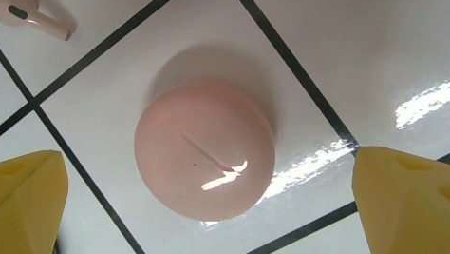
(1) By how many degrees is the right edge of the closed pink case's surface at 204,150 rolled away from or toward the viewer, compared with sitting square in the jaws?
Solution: 16 degrees toward
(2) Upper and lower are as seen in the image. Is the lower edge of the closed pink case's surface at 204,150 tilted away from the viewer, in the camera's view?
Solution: yep
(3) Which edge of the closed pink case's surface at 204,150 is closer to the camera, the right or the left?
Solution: right
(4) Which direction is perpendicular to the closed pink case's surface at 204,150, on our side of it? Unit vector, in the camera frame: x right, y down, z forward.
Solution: x=-0.22, y=0.39, z=-0.89
